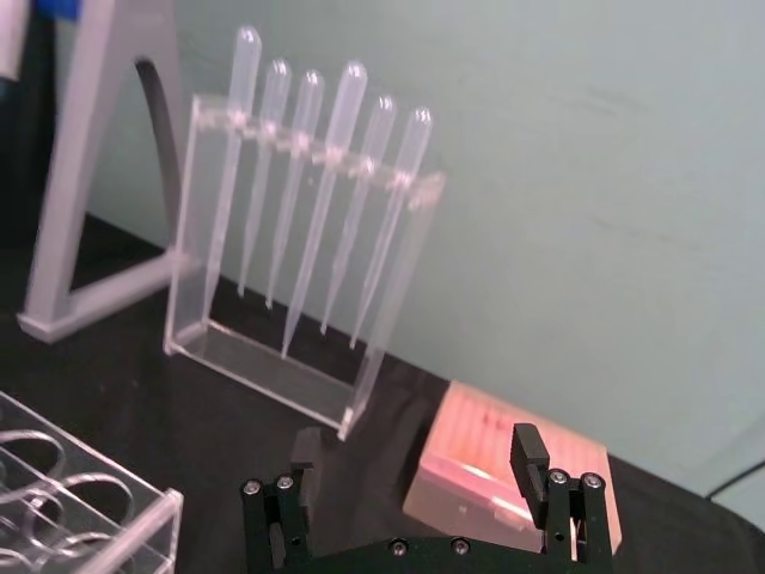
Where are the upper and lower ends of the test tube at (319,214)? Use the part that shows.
(358,62) and (284,357)

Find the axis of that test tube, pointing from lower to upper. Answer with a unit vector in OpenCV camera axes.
(0.29, -0.83, -0.47)

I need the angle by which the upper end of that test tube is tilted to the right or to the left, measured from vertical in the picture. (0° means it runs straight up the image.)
right by 14 degrees

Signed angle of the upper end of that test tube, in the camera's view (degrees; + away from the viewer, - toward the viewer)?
-24

